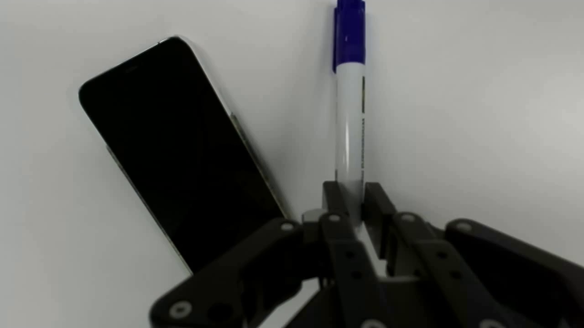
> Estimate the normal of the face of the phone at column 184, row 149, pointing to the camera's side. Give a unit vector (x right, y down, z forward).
x=0.04, y=0.22, z=-0.97
